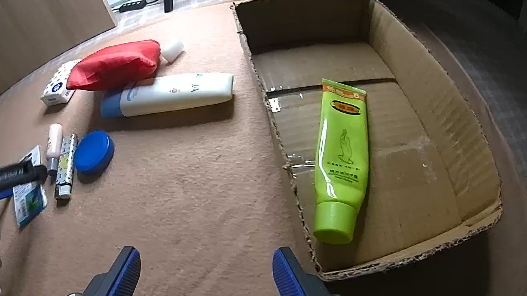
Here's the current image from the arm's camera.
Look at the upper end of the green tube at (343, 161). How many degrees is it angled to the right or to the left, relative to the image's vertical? Right by 4°.
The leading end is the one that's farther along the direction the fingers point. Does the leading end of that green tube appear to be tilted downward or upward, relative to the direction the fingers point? Up.
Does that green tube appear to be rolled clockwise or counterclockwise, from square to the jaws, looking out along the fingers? CW.
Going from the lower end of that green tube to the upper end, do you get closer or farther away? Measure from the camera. Farther away.
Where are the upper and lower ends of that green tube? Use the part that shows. (345, 79) and (332, 243)
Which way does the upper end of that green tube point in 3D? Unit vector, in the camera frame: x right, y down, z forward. (0.26, -0.74, 0.62)
